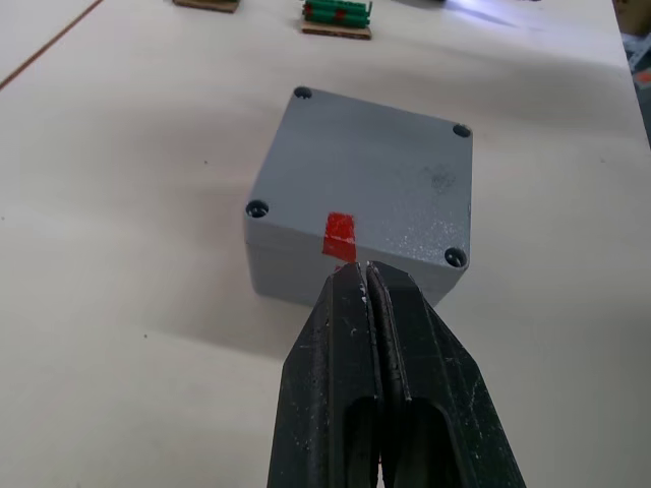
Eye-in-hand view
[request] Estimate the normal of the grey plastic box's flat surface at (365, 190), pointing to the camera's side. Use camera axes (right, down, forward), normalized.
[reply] (0.11, -0.55, -0.83)
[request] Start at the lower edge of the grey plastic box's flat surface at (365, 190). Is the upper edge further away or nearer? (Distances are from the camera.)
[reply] Further away
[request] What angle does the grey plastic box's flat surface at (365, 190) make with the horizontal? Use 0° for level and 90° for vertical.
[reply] 1°
